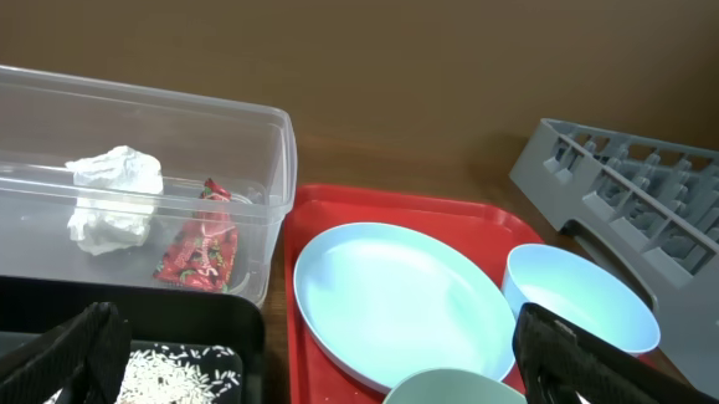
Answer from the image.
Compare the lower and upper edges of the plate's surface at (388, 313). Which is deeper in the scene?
The upper edge.
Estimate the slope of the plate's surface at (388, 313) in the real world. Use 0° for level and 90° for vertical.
2 deg.
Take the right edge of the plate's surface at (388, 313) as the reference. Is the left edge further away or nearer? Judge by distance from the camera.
Nearer.
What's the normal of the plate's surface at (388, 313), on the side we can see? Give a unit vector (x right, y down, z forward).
(0.24, -0.81, -0.53)
